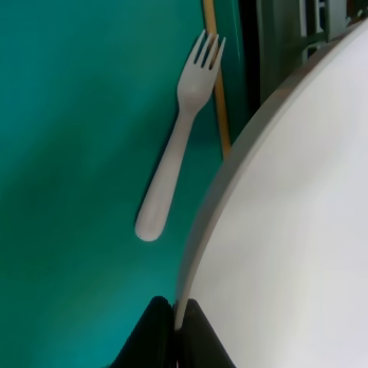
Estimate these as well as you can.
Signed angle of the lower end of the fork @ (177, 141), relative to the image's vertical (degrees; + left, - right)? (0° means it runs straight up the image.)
18
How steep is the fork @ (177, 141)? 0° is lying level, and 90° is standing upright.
2 degrees
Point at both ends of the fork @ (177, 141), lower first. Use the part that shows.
(145, 240) and (212, 33)
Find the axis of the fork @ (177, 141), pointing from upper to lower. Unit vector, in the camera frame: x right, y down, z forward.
[-0.31, 0.94, 0.14]
